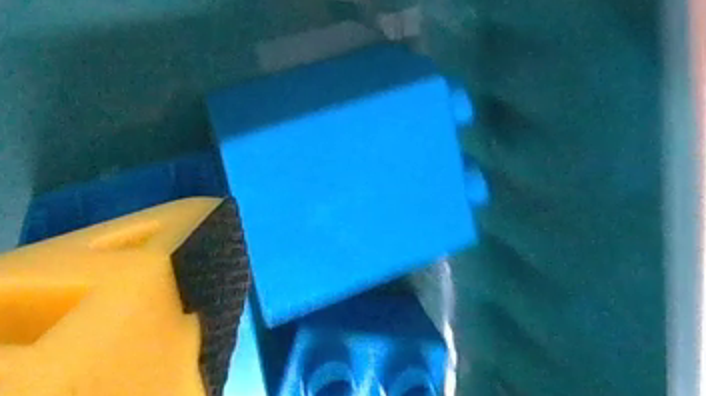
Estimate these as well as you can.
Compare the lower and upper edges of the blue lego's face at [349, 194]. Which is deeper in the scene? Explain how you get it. Normal (right, down, forward): x=0.23, y=0.34, z=-0.91
Result: The lower edge.
